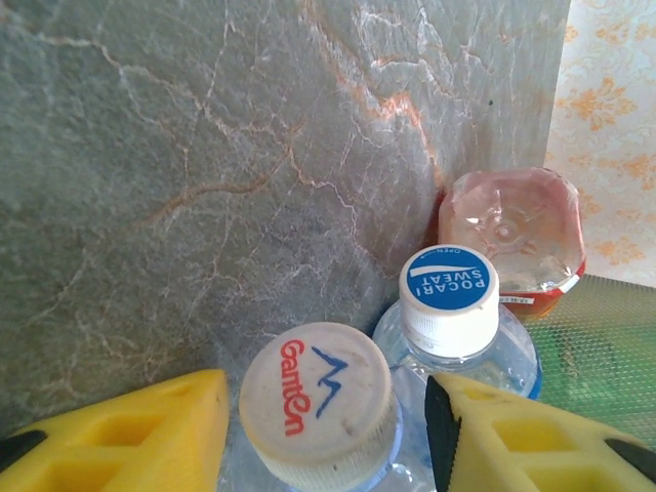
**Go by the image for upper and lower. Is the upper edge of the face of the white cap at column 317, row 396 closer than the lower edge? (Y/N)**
N

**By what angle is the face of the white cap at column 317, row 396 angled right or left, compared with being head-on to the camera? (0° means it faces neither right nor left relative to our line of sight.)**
12° left.

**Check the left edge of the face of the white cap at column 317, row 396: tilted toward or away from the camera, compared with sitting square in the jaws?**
Away from the camera.

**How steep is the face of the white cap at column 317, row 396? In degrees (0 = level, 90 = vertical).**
89°.

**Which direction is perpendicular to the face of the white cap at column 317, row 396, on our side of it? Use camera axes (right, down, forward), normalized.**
x=-0.17, y=-0.71, z=-0.68

